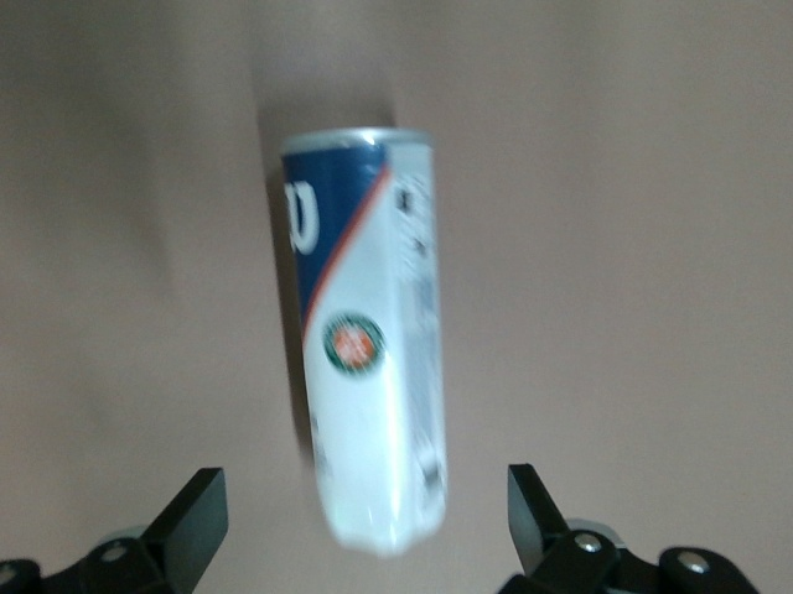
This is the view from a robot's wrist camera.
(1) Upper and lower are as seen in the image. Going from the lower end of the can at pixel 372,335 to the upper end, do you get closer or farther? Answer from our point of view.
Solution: closer
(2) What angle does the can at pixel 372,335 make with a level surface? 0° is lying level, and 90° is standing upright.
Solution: 1°
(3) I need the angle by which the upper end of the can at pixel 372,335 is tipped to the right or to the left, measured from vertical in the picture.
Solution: 7° left
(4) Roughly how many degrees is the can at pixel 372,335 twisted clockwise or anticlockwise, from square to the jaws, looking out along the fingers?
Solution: 6° anticlockwise
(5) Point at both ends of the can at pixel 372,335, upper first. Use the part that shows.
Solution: 346,128 and 400,553
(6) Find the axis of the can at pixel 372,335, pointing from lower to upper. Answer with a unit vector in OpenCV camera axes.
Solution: x=-0.11, y=-0.97, z=-0.21
